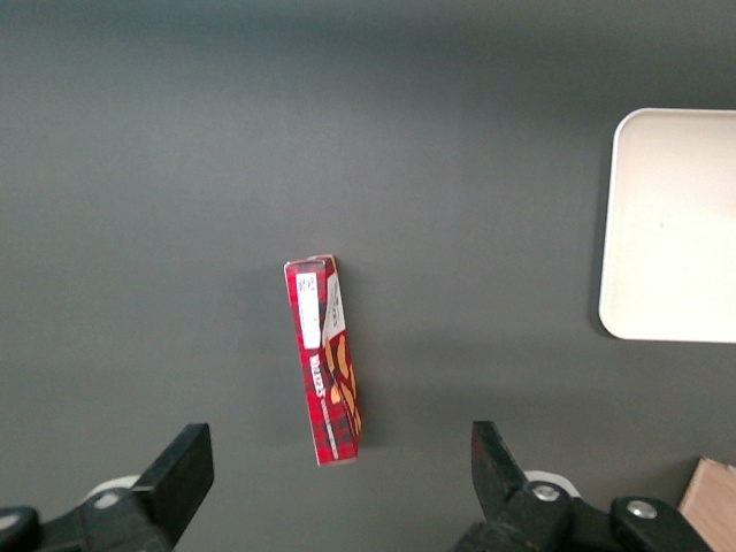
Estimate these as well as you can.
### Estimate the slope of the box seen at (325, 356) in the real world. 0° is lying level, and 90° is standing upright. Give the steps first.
Ends: lower (339, 462); upper (311, 256)
Axis, upper to lower (right, down, forward): x=0.12, y=0.98, z=0.13
Up: x=-0.03, y=0.09, z=-1.00
Result: 2°

